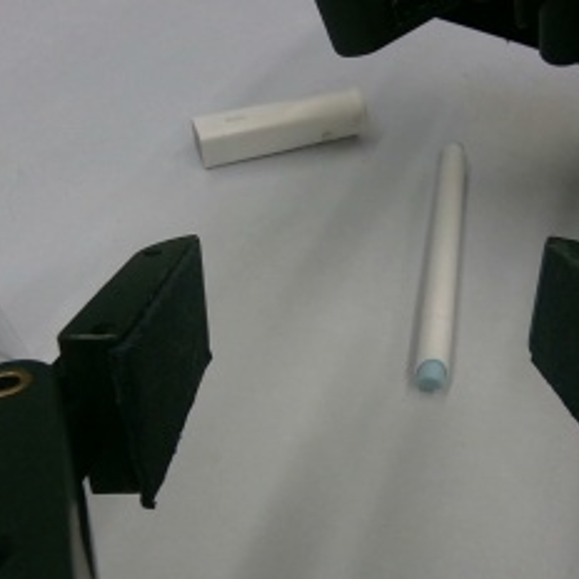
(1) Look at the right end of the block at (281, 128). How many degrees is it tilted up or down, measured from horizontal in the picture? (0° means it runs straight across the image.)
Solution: 11 deg up
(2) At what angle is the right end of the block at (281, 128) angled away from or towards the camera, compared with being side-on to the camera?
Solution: 16 deg away from the camera
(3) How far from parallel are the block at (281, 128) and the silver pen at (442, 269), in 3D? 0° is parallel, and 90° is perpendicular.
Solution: 55 deg
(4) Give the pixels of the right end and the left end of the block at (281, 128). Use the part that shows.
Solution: (365, 111) and (196, 144)
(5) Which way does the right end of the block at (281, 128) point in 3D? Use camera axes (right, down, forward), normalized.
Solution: [0.94, -0.27, 0.22]
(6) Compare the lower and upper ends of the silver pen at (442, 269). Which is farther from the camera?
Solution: the upper end
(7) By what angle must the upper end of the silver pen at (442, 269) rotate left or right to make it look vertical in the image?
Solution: turn it 6 deg left
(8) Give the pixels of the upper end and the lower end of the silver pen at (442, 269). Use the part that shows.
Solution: (455, 143) and (428, 391)
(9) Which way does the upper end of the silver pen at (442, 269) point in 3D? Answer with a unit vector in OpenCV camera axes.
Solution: [0.25, -0.76, 0.60]
